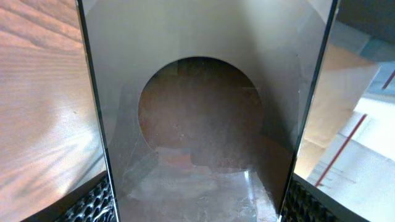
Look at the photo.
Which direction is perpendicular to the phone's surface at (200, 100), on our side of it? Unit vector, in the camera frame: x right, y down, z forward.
x=-0.04, y=0.41, z=-0.91

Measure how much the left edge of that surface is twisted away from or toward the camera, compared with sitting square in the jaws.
2° away.

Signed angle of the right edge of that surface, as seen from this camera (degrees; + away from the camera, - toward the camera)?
-2

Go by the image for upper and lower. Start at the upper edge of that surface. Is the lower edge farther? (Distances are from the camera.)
Yep.

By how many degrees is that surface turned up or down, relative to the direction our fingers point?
2° up.

